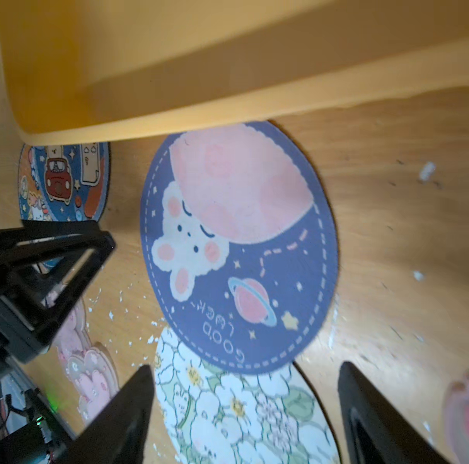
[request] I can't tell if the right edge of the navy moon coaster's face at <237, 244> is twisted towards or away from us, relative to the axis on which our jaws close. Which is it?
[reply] Towards us.
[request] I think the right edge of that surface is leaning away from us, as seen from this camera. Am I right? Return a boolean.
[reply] False
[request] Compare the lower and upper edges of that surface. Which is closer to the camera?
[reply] The upper edge.
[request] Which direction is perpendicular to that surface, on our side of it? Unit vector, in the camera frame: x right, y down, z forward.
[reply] x=-0.58, y=0.14, z=-0.80
